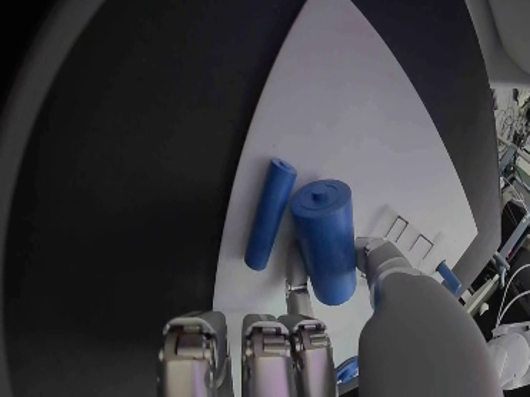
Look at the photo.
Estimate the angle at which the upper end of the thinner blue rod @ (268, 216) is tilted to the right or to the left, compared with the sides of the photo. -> 18 degrees right.
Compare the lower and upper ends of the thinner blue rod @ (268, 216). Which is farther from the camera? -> Lower.
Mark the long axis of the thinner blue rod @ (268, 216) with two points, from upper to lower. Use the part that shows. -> (286, 163) and (252, 269)
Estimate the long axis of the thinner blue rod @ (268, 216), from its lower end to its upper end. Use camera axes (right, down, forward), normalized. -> x=0.34, y=-0.88, z=-0.34
